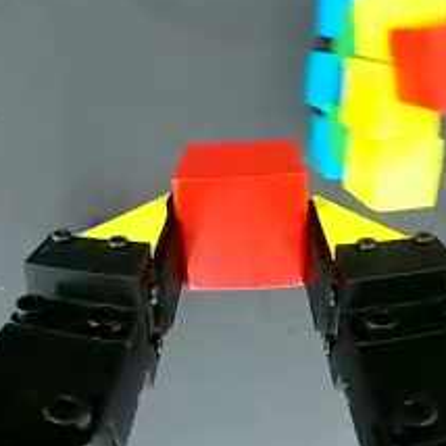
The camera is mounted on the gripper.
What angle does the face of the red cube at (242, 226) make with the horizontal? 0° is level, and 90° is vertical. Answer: 10°
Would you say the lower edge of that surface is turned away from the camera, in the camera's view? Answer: yep
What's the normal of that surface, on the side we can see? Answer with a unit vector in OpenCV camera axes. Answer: (-0.03, 0.50, -0.86)
